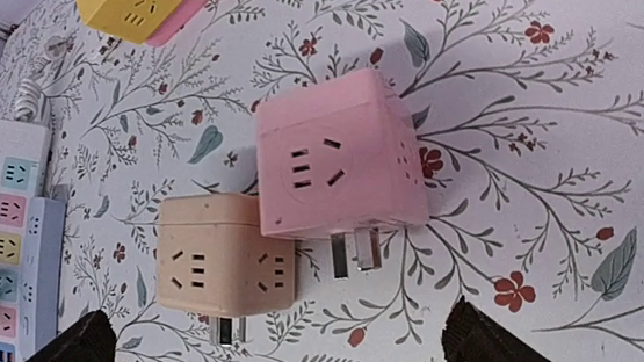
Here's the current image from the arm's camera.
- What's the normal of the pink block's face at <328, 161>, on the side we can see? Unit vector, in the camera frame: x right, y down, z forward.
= x=-0.44, y=-0.16, z=-0.88
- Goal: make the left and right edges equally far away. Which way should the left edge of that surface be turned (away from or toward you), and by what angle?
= Turn it 26 deg toward me.
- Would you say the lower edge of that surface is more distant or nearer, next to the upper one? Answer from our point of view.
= Nearer.
